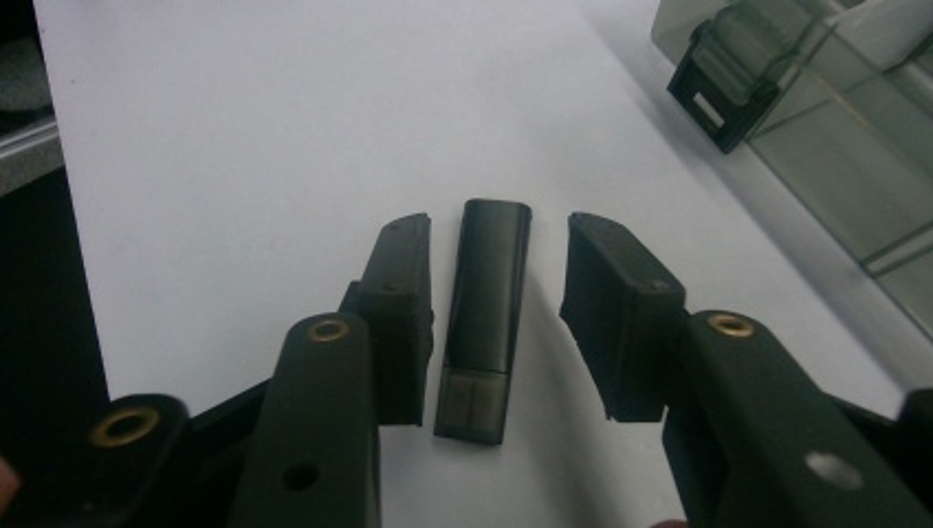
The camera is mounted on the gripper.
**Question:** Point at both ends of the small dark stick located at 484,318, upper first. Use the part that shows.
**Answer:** 500,200 and 467,441

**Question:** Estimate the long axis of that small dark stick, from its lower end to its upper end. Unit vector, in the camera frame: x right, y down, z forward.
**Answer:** (0.14, -0.93, 0.34)

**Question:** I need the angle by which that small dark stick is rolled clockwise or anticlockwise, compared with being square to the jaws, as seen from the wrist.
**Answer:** 10° clockwise.

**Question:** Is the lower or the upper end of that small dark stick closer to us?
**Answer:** Lower.

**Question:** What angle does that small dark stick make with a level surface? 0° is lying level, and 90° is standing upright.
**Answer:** 2°.

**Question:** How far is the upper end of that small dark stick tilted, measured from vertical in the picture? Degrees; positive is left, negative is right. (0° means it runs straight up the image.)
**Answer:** -8

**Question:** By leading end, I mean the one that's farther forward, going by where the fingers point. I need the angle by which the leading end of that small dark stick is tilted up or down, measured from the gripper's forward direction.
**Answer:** 53° up.

